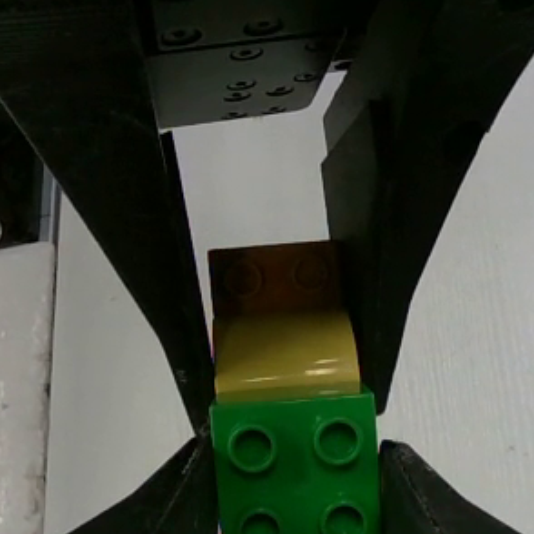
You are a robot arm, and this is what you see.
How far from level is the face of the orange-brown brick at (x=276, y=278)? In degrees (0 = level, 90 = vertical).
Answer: 21°
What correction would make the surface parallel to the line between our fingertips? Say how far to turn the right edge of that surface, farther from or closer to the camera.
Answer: turn it closer to the camera by 3°
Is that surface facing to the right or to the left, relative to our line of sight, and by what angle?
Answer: 0°
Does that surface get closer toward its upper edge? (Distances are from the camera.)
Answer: nope
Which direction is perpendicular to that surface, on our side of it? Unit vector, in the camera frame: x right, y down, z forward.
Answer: x=-0.01, y=-0.21, z=-0.98
